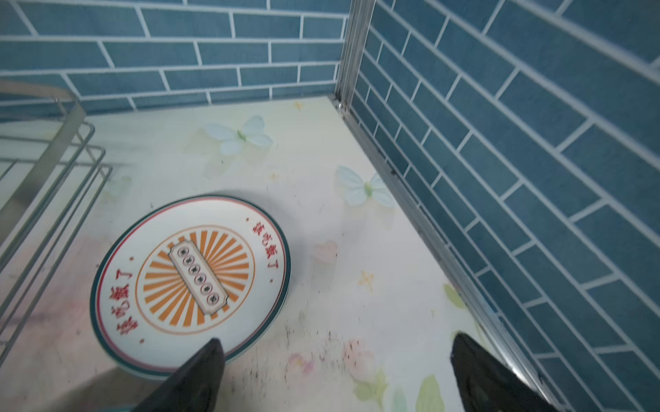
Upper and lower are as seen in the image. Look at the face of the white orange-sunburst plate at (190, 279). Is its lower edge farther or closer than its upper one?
Closer
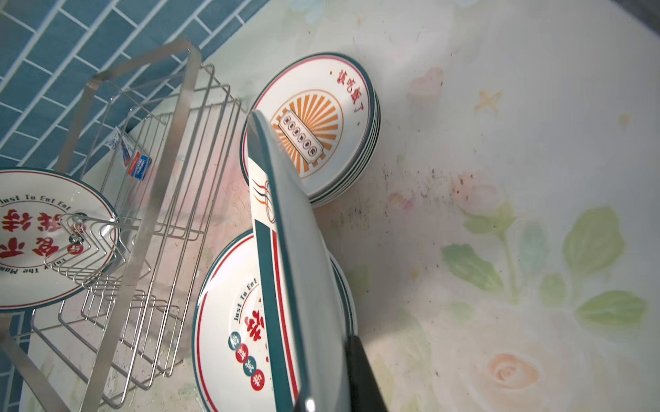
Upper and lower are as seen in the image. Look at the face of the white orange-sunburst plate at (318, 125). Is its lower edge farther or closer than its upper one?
Closer
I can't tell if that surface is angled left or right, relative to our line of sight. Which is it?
Left
